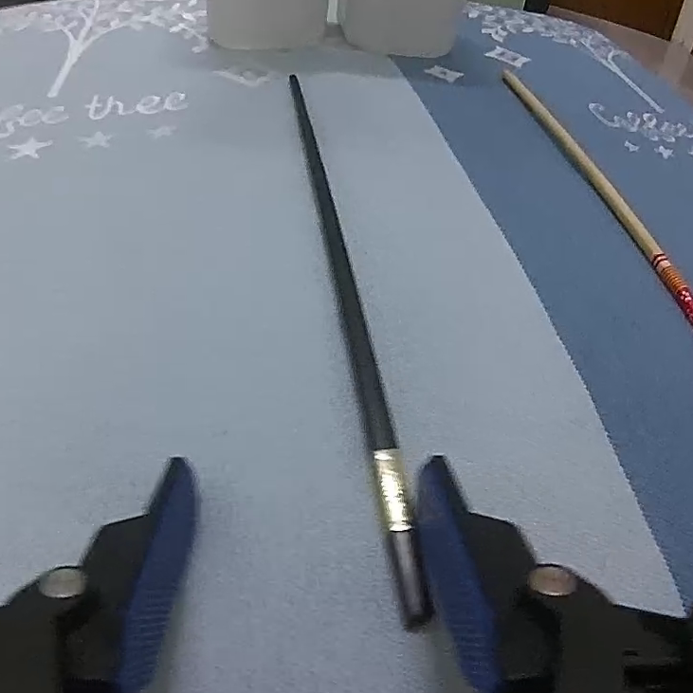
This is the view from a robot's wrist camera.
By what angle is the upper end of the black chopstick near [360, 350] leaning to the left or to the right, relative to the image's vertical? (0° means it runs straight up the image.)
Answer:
13 degrees left.
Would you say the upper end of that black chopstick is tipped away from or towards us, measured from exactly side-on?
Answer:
Away.
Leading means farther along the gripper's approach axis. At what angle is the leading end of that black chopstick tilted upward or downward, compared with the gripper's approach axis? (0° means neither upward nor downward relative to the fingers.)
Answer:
34 degrees up.
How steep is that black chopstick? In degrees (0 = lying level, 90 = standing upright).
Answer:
1 degree.
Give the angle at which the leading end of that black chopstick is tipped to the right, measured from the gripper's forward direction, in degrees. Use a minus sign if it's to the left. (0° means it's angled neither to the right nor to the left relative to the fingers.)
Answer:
-9
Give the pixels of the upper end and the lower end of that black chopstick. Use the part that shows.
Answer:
[291, 74] and [421, 626]
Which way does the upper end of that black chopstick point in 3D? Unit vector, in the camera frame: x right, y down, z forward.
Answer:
(-0.17, -0.78, 0.60)
